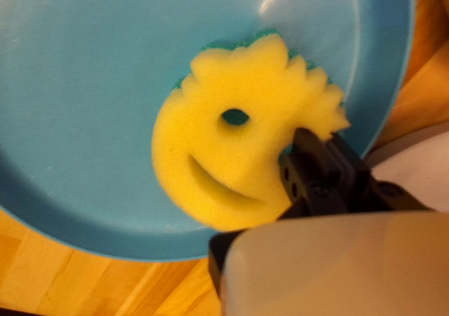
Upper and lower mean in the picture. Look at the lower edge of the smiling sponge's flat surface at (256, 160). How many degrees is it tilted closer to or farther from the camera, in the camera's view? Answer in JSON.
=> {"direction": "farther", "degrees": 28}
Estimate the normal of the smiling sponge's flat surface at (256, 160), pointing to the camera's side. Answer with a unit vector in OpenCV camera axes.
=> [0.06, 0.45, -0.89]
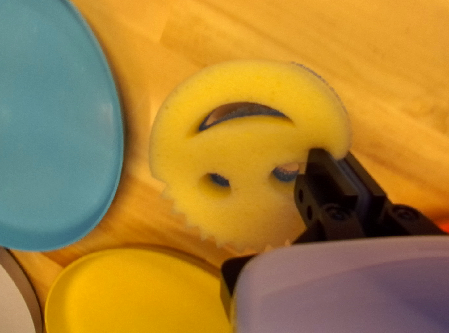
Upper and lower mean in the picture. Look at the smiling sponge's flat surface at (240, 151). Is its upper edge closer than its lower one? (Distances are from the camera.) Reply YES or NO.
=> YES
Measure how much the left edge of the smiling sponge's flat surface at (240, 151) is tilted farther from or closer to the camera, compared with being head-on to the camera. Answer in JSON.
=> {"direction": "farther", "degrees": 6}
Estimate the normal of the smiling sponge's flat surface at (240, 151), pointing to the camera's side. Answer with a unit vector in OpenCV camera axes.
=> [-0.13, 0.47, -0.87]
